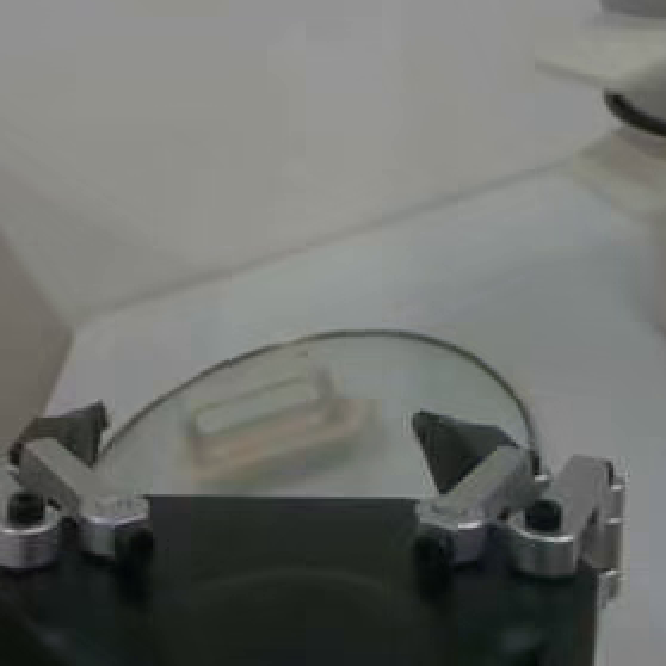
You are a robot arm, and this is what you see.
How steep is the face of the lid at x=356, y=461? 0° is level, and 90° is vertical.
0 deg
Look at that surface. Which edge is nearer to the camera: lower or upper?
lower
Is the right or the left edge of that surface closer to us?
right
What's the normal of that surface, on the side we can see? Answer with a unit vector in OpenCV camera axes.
(-0.26, -0.82, -0.50)
